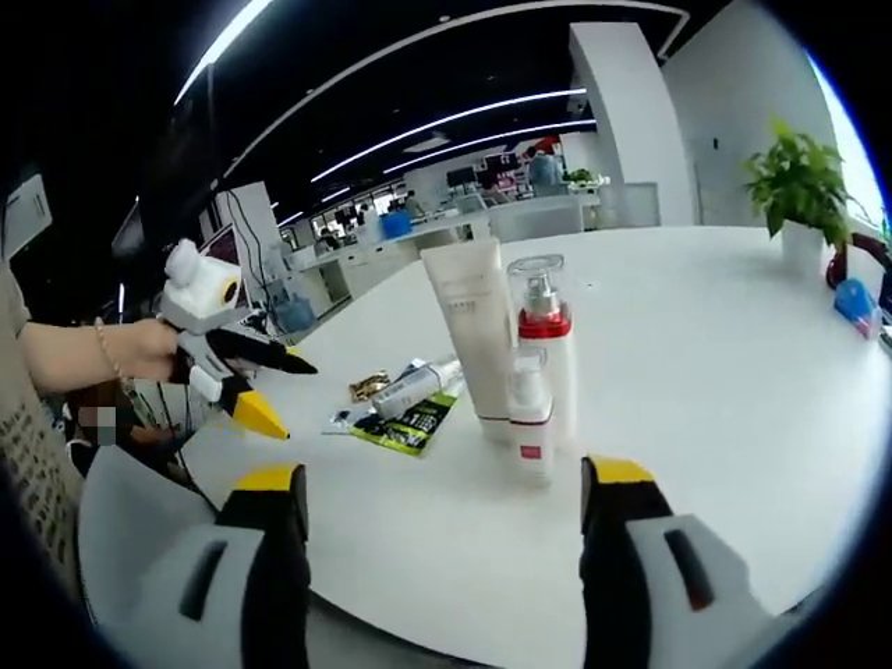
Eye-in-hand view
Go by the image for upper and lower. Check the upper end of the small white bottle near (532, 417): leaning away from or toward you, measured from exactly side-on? toward
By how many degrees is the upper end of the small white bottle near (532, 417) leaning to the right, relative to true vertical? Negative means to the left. 1
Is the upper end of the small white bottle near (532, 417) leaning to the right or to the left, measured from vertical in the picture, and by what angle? left by 6°
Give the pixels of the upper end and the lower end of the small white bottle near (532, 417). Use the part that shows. (523, 348) and (537, 486)
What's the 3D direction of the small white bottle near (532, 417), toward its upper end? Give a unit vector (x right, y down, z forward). (-0.23, -0.93, -0.29)
